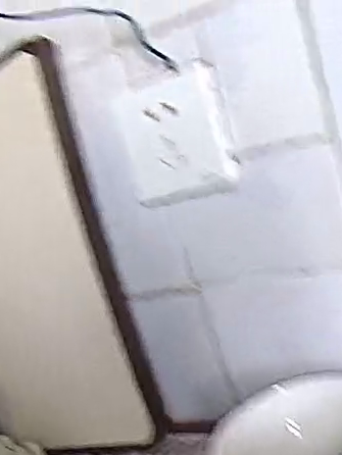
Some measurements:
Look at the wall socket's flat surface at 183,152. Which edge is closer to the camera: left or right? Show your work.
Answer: Normal (right, down, forward): x=-0.61, y=0.39, z=-0.69
Result: the right edge
